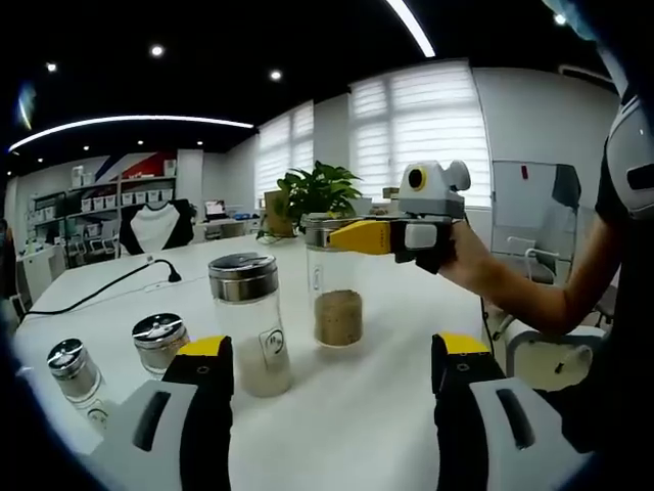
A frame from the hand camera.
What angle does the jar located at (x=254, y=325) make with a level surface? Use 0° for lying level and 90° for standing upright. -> 88 degrees.
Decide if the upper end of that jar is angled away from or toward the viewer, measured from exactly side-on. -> Toward the viewer.
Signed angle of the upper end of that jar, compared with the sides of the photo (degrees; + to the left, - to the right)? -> 13
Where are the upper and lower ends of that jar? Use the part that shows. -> (x=241, y=253) and (x=274, y=395)
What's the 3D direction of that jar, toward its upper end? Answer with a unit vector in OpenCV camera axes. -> (-0.06, -0.98, -0.17)
